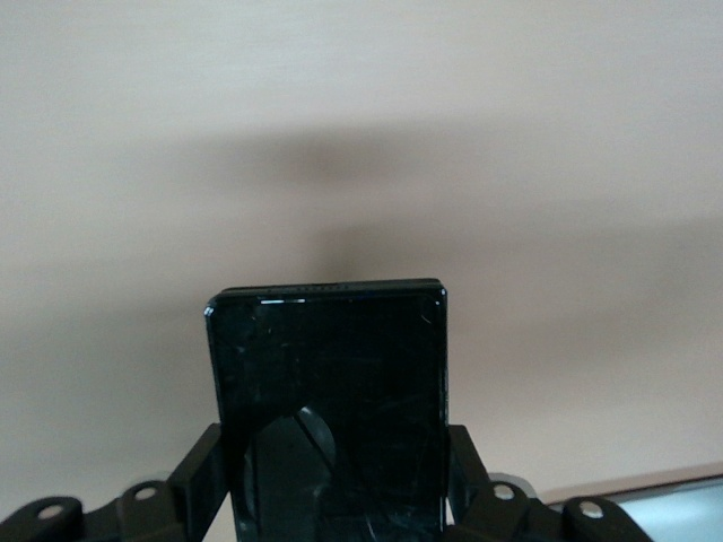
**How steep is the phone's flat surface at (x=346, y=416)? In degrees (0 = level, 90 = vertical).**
16 deg.

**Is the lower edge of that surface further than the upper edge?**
Yep.

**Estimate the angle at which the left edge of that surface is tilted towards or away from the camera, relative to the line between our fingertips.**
Away by 2 deg.

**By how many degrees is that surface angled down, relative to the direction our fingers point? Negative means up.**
5

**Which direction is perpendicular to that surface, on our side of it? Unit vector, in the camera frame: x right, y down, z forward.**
[-0.04, 0.16, -0.99]

